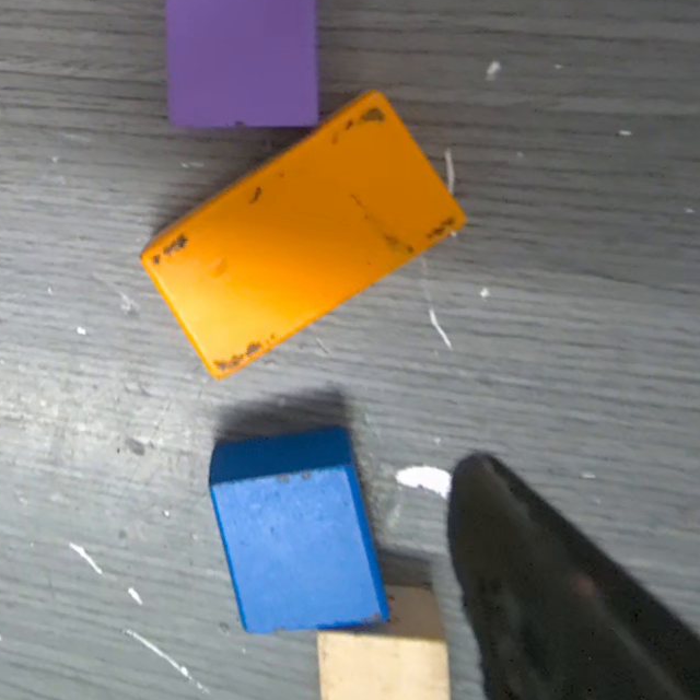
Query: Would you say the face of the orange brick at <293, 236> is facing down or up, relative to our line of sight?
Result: down
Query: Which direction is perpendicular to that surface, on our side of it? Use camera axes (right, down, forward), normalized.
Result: (0.08, 0.37, -0.93)
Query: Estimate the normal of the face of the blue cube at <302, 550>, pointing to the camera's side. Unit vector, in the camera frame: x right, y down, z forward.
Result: (0.08, 0.38, -0.92)
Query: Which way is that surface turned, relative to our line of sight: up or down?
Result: down
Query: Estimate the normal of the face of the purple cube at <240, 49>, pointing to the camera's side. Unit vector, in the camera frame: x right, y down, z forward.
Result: (0.08, 0.36, -0.93)
